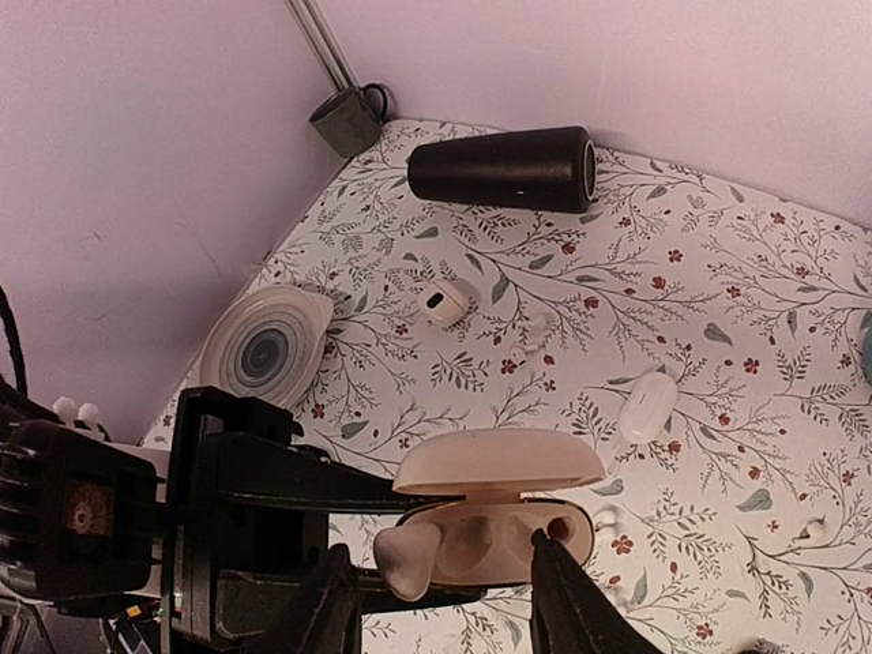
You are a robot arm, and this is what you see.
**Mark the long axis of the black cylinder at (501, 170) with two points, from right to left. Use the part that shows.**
(594, 171) and (409, 173)

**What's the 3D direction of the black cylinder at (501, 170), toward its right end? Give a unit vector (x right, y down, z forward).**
(0.84, 0.14, -0.52)

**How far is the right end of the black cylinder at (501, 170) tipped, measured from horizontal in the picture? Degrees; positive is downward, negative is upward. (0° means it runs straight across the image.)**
-1

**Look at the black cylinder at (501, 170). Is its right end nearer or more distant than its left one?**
Nearer

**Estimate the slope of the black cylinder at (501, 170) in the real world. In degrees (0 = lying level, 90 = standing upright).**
6 deg

